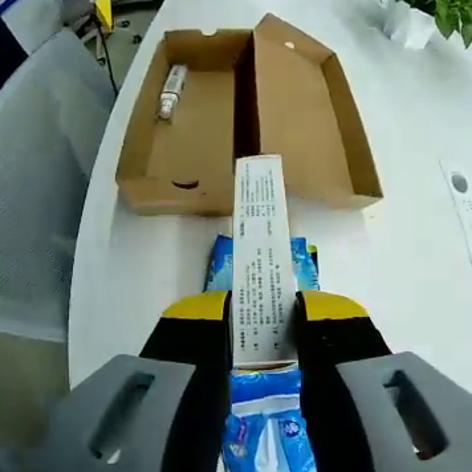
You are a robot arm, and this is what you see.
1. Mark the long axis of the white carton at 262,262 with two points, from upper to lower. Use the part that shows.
260,155 and 263,366
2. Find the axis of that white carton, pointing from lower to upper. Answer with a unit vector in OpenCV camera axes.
[0.05, -0.86, 0.52]
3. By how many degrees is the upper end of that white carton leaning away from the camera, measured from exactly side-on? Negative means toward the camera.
30
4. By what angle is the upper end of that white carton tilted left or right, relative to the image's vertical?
left by 1°
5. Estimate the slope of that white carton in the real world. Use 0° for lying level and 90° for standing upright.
12°
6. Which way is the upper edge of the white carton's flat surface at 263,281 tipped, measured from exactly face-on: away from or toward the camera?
away from the camera
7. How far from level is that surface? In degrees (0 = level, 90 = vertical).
14°
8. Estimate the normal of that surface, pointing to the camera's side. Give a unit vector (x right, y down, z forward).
[-0.11, -0.52, -0.85]
